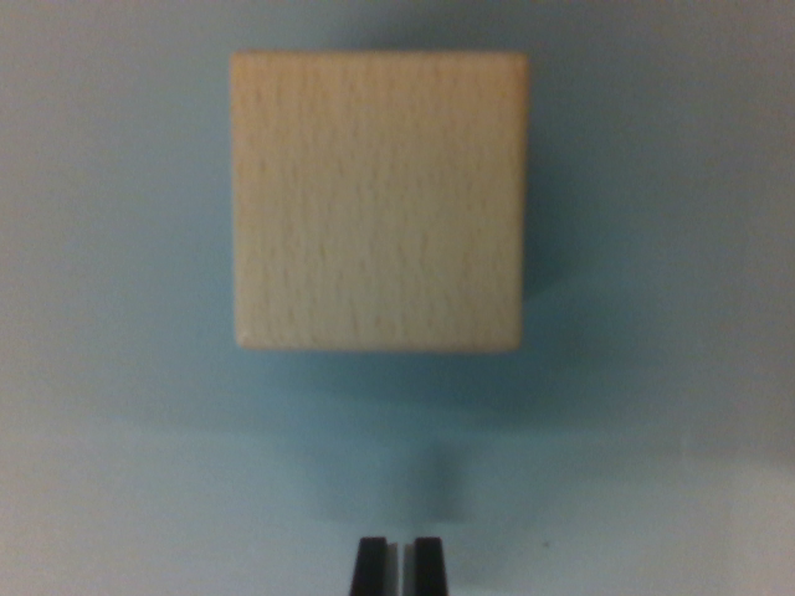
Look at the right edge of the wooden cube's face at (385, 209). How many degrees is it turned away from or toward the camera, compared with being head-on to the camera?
toward the camera by 2°
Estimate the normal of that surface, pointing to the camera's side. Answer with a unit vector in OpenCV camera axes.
[-0.02, 0.09, -1.00]
